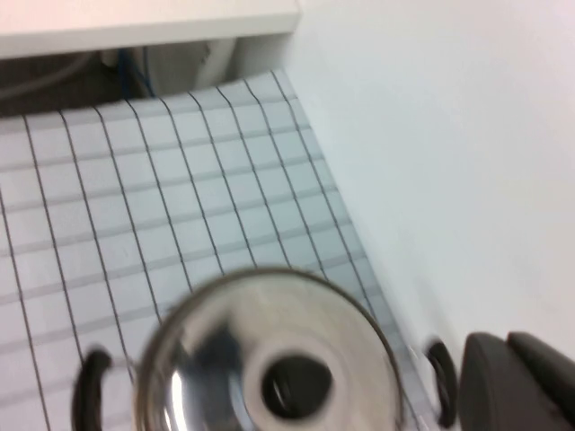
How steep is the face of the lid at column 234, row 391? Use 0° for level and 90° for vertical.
4°.

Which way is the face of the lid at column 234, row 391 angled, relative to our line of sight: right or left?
Right.

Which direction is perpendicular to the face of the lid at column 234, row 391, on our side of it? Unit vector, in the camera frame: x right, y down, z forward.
x=0.25, y=-0.39, z=-0.89

